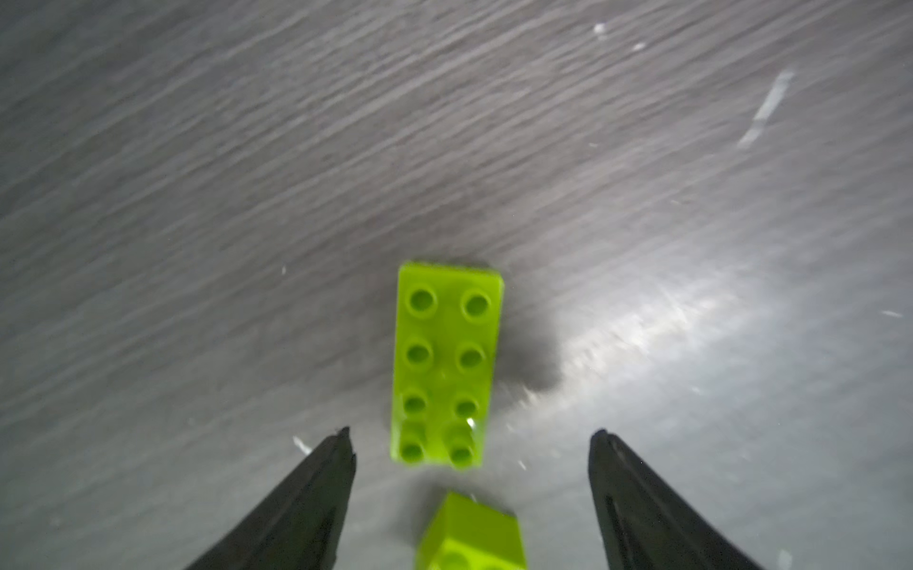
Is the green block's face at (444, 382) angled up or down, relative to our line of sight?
Down.
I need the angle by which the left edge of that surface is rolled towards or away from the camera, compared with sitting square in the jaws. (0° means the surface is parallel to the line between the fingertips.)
1° towards.
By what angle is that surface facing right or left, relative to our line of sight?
2° left.
